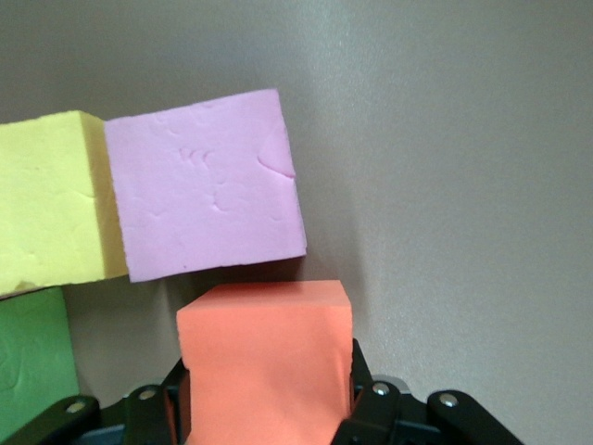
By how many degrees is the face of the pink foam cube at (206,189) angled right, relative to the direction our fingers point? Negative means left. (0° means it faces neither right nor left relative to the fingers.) -2
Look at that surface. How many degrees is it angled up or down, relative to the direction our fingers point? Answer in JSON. {"direction": "up", "degrees": 9}
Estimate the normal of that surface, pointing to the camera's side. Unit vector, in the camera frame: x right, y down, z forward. [-0.04, -0.04, -1.00]
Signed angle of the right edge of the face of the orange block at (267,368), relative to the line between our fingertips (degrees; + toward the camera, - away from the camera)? 3
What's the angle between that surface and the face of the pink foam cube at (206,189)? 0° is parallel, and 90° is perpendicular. 4°.
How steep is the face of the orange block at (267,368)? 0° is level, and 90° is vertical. 3°.
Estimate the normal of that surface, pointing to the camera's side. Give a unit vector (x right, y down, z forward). [-0.04, 0.04, -1.00]
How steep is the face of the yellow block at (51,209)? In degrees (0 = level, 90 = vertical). 3°.
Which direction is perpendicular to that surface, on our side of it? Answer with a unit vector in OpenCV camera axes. [0.00, 0.01, -1.00]
